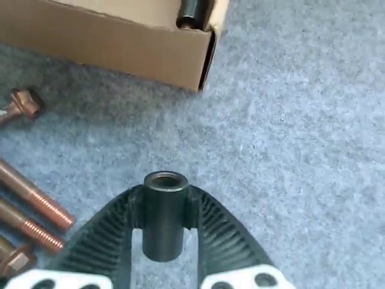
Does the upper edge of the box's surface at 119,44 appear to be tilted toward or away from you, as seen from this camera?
Toward

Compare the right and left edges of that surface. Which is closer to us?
Right

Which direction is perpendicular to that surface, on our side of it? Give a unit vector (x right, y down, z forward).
(-0.22, 0.94, -0.24)

